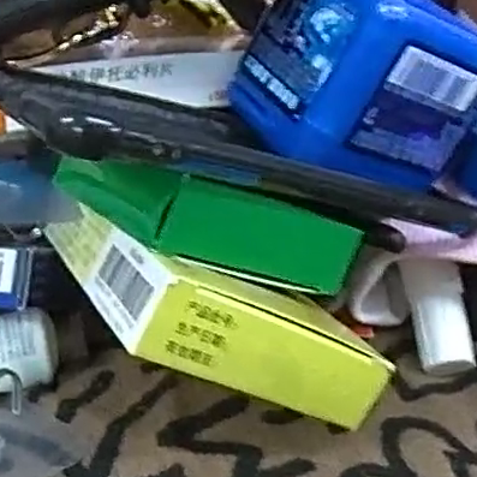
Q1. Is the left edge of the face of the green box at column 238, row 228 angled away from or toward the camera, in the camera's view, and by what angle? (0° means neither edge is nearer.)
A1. Toward by 35 degrees.

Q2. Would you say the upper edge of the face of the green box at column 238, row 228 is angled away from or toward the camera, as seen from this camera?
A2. Toward.

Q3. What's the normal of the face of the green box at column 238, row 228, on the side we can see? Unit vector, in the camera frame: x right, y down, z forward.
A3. (0.56, 0.22, -0.80)

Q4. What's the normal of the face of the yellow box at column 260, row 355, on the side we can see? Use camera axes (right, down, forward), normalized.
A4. (0.36, 0.28, -0.89)

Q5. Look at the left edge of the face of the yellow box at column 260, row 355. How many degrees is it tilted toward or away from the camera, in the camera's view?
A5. Toward by 24 degrees.

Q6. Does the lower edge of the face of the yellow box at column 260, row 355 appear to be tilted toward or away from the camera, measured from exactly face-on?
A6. Away.

